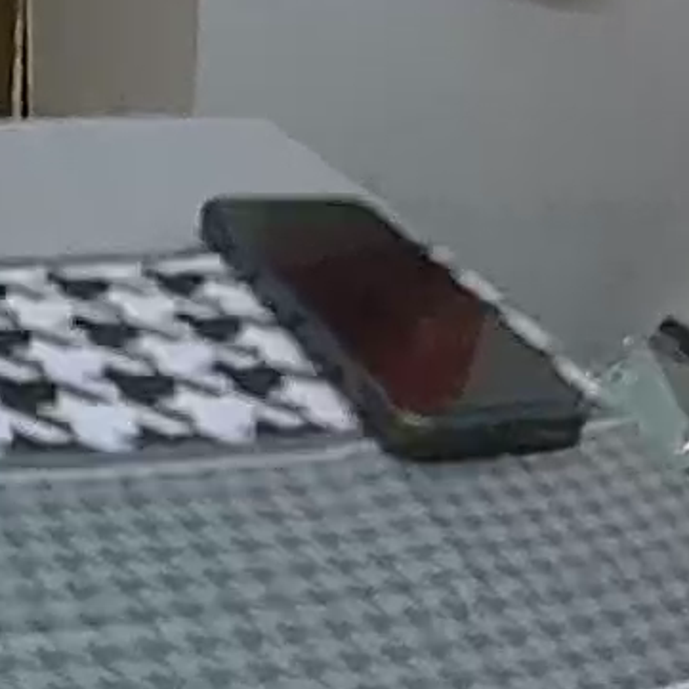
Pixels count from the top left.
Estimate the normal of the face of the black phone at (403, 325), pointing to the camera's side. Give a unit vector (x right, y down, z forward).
x=0.17, y=-0.88, z=-0.44
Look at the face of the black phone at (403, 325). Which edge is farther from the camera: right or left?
Right.
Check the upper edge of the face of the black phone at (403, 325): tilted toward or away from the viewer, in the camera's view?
Away.
